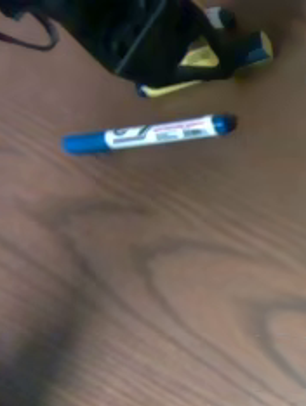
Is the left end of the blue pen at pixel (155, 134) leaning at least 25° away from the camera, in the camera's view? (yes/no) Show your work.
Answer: Ends: left (62, 147); right (236, 122)
Axis, right to left (right, down, forward): [-0.78, 0.16, 0.60]
Result: yes
